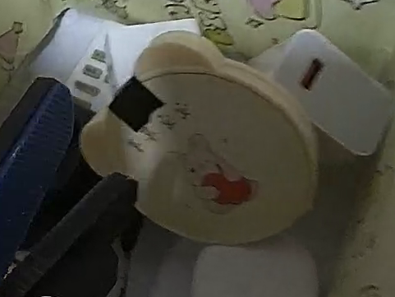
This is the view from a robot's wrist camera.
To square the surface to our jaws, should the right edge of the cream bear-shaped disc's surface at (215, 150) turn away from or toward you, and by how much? turn it away from me by 11 deg
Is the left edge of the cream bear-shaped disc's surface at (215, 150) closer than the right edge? nope
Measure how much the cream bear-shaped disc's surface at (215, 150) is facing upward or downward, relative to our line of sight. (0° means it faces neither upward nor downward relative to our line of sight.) down by 34 deg
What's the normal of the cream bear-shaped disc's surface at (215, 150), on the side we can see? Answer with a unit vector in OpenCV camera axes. (-0.27, 0.53, -0.80)
